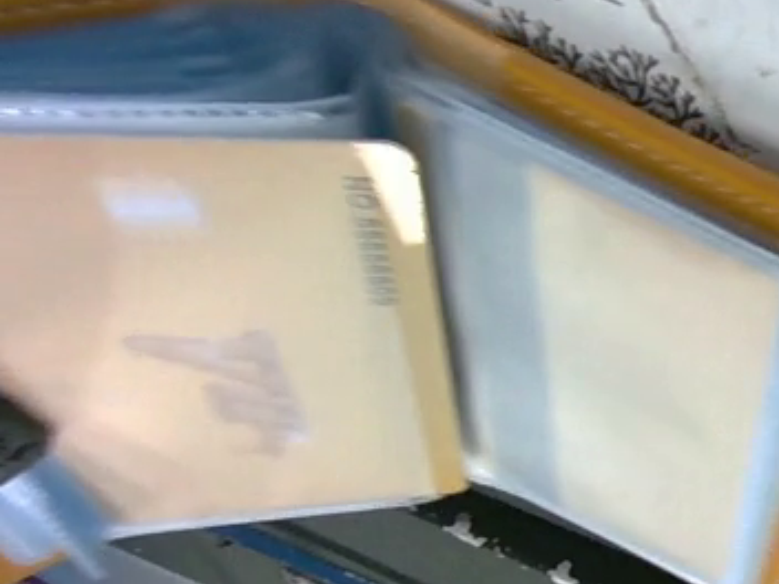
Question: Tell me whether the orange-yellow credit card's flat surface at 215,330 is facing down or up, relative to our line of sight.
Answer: down

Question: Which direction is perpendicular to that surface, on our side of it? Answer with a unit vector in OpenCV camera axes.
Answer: [-0.07, 0.68, -0.73]

